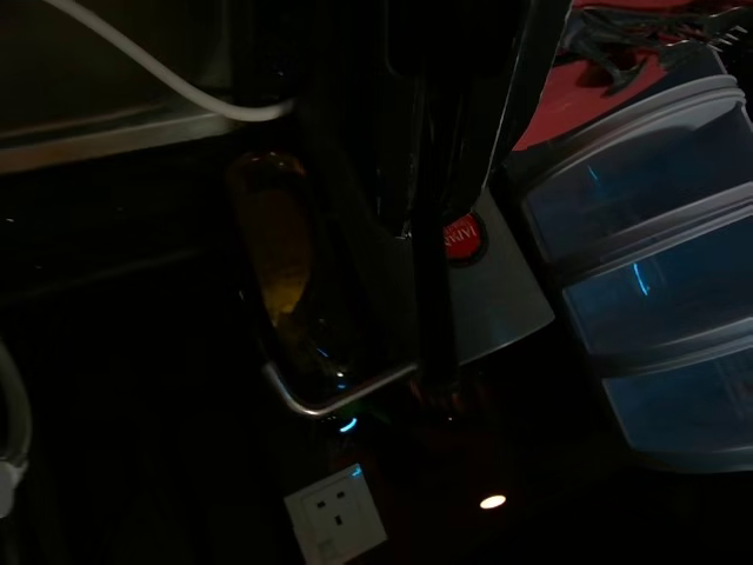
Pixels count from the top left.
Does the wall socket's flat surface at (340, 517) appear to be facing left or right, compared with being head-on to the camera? right
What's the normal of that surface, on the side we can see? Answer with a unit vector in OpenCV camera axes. [0.24, -0.23, -0.94]
